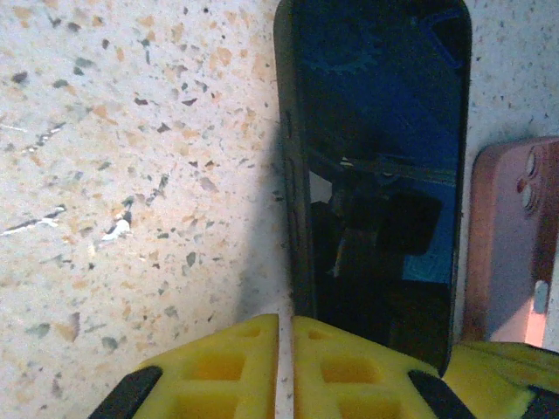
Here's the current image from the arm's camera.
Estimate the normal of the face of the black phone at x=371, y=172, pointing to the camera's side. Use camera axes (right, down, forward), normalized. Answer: (0.48, 0.17, -0.86)
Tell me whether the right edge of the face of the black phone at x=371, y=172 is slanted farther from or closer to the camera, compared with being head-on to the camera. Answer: Farther.
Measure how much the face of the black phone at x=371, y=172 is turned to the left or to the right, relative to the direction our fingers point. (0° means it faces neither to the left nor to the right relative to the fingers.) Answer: 31 degrees right.
